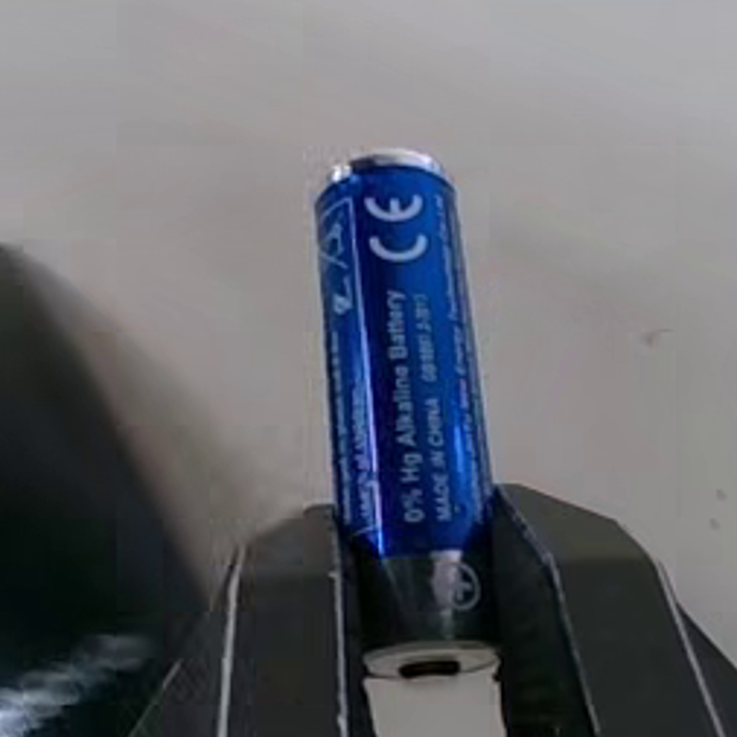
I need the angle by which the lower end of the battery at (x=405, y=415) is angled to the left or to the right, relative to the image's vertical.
To the right by 4°.
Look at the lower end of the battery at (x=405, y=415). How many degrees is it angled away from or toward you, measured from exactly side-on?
Toward me by 29°.
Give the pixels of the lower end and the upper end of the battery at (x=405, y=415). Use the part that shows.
(x=425, y=676) and (x=385, y=151)
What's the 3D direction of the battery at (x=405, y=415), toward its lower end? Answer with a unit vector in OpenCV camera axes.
x=0.06, y=0.87, z=-0.49
